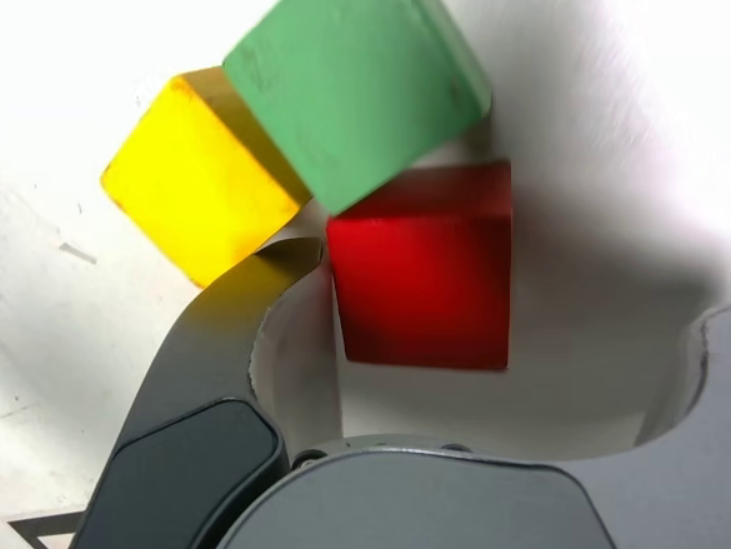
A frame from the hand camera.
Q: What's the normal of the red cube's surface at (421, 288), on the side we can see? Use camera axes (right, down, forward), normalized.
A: [-0.23, 0.40, -0.89]
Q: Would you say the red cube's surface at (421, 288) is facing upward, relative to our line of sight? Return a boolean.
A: False
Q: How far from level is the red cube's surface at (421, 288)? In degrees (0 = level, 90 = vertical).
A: 4 degrees
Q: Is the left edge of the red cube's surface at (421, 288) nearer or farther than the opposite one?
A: Farther
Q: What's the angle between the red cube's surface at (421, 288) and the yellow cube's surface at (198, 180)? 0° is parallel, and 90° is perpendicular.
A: 3 degrees
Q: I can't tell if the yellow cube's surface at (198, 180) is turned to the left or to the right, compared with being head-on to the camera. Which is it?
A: Left
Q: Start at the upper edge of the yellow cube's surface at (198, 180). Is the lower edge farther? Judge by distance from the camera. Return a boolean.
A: True
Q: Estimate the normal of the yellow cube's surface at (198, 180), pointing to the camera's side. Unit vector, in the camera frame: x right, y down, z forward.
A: [-0.23, 0.45, -0.86]
